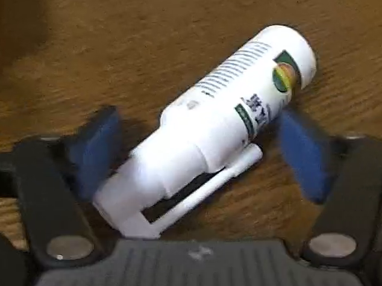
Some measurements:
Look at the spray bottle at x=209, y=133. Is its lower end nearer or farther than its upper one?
nearer
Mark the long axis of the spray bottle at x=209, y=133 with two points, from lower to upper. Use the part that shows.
x=113, y=229 and x=301, y=34
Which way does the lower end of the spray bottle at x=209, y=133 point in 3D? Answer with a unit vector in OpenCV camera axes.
[-0.67, 0.70, -0.26]
